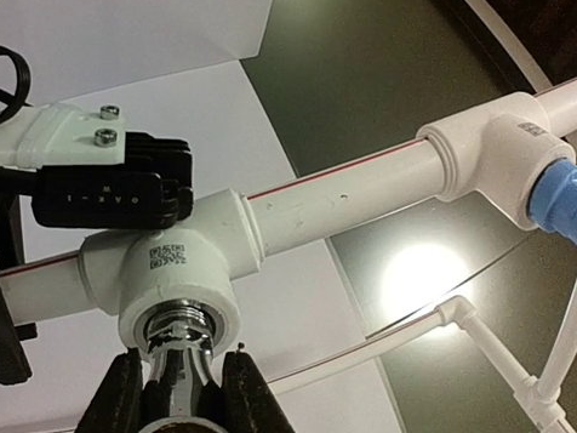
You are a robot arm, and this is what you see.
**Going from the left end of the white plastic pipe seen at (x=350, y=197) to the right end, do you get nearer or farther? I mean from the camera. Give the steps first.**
Ends: right (x=440, y=160); left (x=258, y=229)
Axis, left to right (right, down, forward): (0.92, -0.32, 0.23)
Result: Farther.

